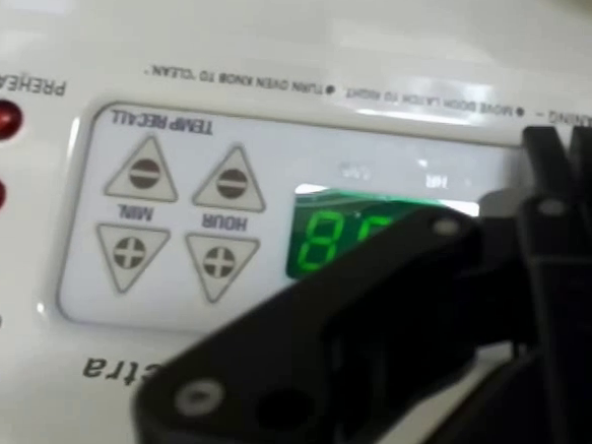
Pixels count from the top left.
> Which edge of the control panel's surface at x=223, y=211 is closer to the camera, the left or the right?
The right edge.
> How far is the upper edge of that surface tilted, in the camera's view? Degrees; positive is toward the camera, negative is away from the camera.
-2
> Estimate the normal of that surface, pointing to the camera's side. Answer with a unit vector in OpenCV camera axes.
[-0.08, -0.02, -1.00]
